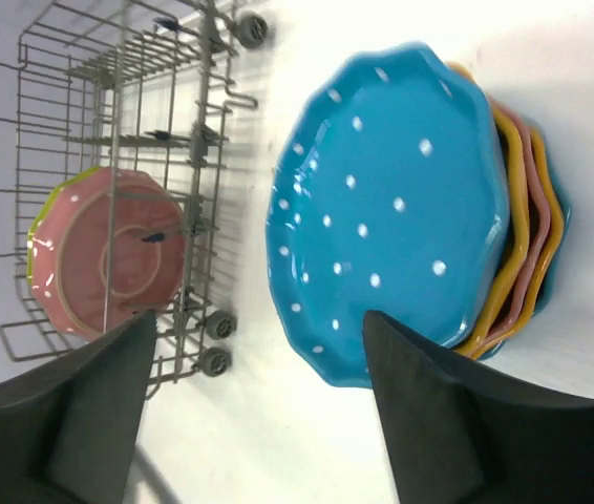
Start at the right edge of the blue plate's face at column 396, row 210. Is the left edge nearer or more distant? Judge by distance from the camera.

More distant.

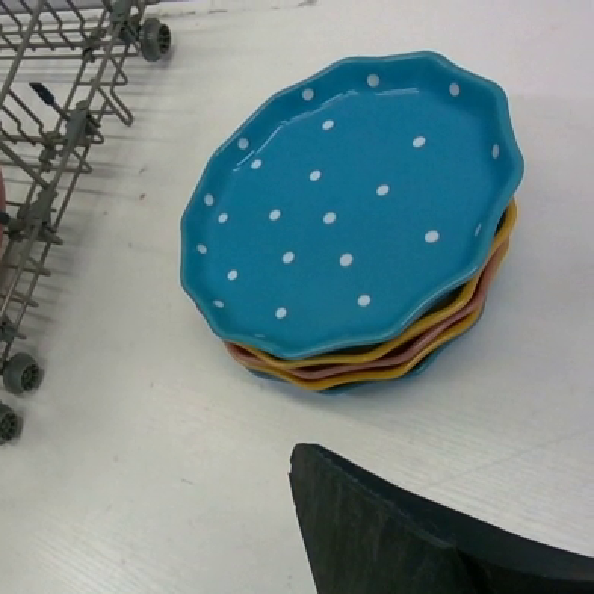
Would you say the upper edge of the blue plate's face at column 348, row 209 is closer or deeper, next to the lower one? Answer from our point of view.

Deeper.

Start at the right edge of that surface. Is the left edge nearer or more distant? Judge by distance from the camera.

More distant.

